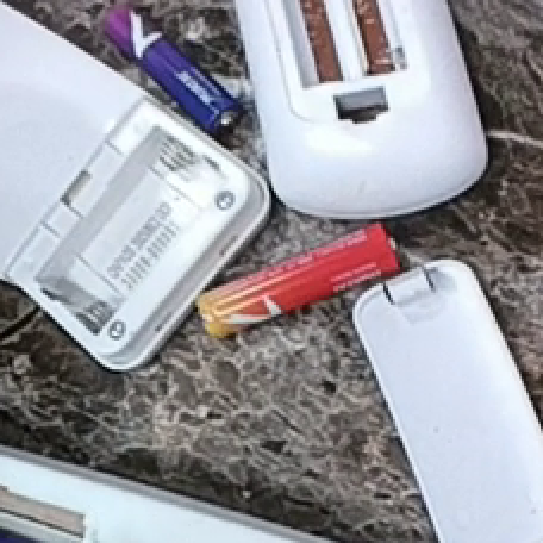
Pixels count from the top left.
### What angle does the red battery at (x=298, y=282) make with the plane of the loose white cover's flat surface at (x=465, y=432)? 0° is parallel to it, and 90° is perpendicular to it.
1 deg

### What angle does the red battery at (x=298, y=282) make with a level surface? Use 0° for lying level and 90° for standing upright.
0 deg

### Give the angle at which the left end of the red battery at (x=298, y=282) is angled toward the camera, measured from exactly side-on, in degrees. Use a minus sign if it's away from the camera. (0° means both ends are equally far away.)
-6

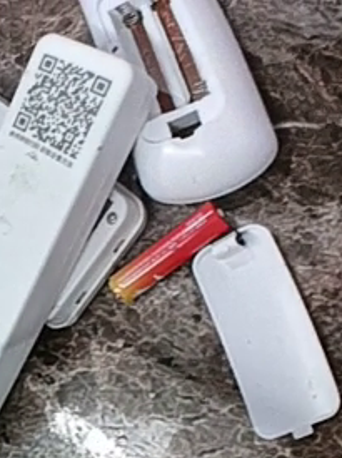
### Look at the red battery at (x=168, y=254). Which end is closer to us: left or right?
The right end

